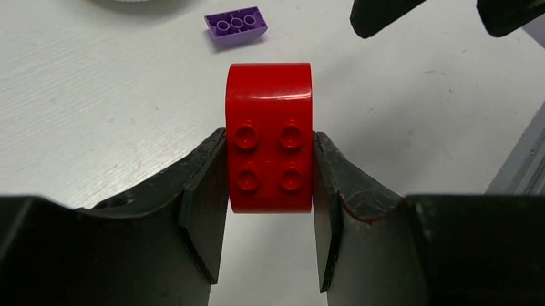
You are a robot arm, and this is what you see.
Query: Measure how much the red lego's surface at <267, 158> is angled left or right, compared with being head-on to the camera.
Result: Left by 3 degrees
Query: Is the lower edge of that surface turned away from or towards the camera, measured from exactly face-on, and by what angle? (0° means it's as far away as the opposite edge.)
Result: Away by 20 degrees
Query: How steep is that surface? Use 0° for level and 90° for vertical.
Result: 42 degrees
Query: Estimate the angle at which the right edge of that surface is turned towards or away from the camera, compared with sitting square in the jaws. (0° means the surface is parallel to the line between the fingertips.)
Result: Away by 1 degree
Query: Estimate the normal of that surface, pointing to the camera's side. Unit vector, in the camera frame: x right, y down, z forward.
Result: (-0.03, 0.33, -0.94)
